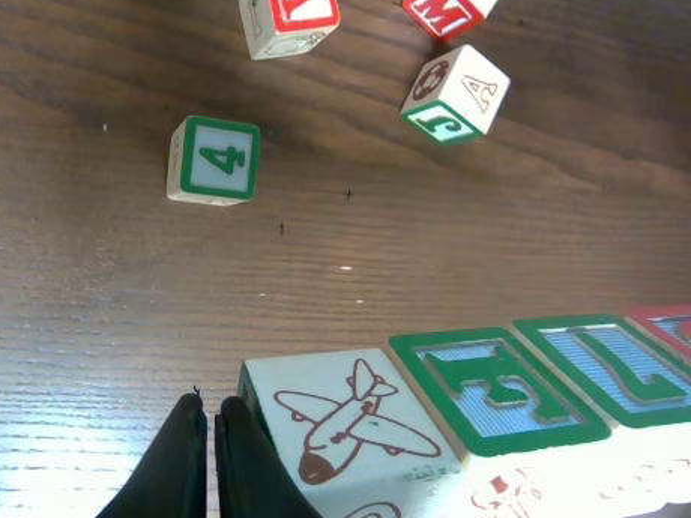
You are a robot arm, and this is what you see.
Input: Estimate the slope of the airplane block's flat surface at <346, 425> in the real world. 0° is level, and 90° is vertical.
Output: 57 degrees
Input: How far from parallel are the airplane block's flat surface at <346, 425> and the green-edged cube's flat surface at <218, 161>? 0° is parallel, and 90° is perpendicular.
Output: 57 degrees
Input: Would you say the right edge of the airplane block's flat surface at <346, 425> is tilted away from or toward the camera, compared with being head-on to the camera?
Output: Away
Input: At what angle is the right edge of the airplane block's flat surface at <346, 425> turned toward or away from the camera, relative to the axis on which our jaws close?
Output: 1 degree away
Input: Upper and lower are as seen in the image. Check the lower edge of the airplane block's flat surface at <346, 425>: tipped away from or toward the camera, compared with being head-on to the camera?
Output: Toward
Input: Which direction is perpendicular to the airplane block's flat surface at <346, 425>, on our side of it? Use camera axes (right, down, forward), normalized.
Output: [0.18, -0.81, -0.56]
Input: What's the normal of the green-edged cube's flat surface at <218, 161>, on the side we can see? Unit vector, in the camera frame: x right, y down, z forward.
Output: [0.50, 0.03, -0.86]
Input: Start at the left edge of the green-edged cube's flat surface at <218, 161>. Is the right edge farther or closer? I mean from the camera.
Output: Farther
